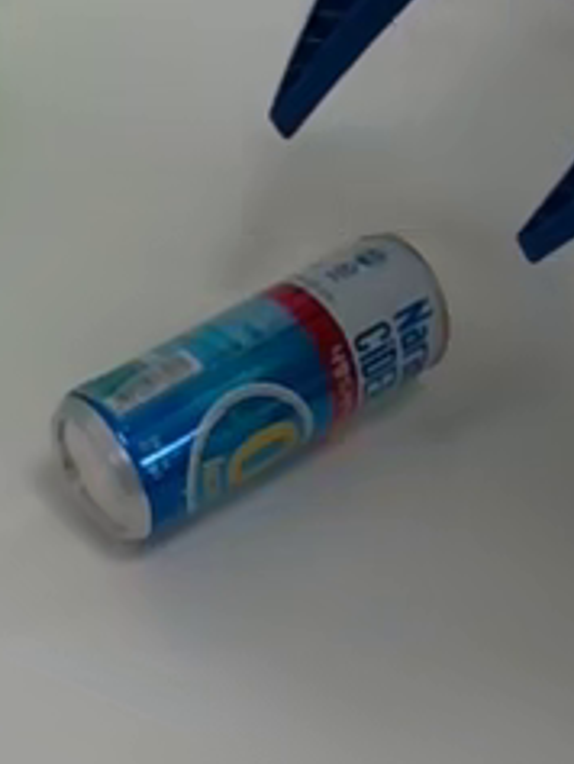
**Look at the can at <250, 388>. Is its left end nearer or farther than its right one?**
Nearer

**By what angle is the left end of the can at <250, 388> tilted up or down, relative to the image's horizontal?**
31 degrees down

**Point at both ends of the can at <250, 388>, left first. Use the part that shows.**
<75, 493> and <435, 278>

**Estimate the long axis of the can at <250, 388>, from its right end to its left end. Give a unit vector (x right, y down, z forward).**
[-0.76, 0.45, -0.47]

